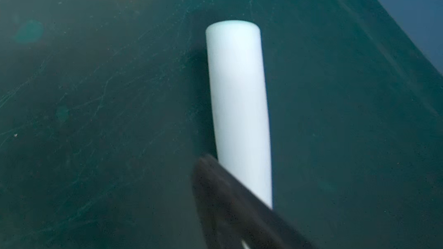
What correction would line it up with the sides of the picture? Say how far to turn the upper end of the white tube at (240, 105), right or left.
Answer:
Turn it 5° right
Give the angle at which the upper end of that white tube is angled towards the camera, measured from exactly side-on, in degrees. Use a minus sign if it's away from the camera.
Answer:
-6
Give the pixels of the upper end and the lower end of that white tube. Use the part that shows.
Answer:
(231, 20) and (249, 203)
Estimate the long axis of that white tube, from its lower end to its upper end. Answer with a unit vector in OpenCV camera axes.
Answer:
[0.01, -1.00, 0.04]
